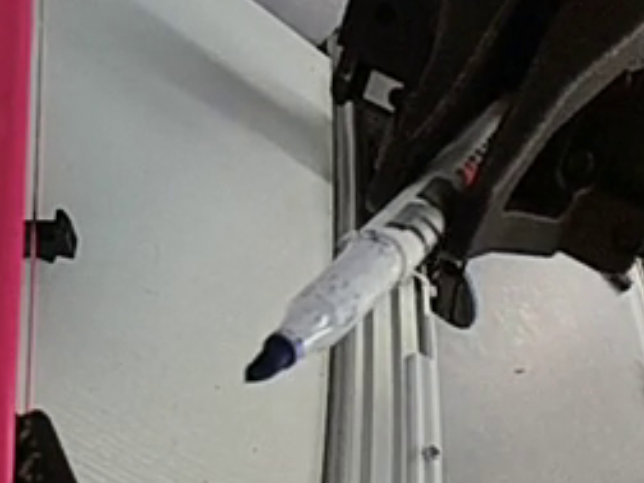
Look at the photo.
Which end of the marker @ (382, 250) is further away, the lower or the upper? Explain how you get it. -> Ends: upper (502, 105); lower (253, 386)
Axis, lower to upper (right, down, forward): (0.47, -0.45, 0.76)
Result: Upper
